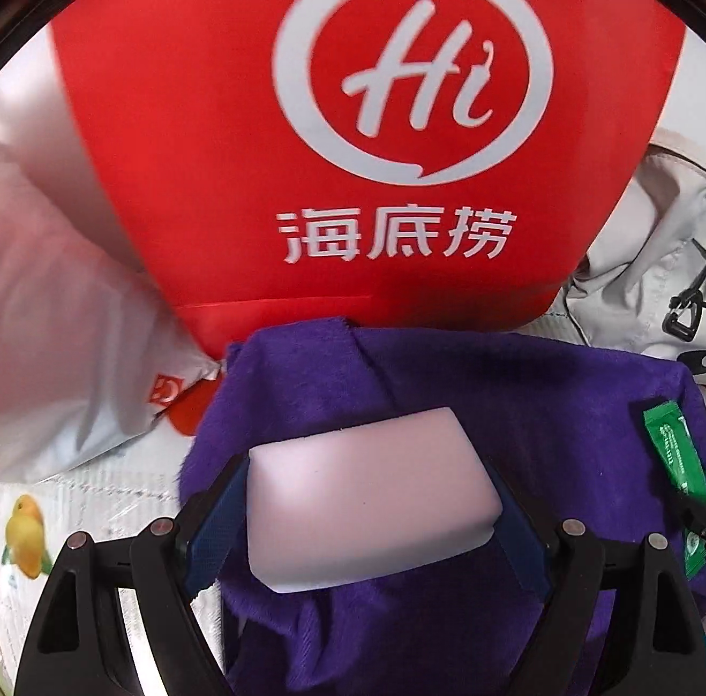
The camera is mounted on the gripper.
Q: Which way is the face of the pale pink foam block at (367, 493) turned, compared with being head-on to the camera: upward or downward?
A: Up
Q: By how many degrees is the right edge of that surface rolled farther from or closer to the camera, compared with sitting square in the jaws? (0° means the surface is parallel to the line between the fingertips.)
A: 5 deg closer
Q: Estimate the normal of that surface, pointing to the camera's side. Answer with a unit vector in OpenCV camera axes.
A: x=-0.10, y=-0.77, z=-0.64
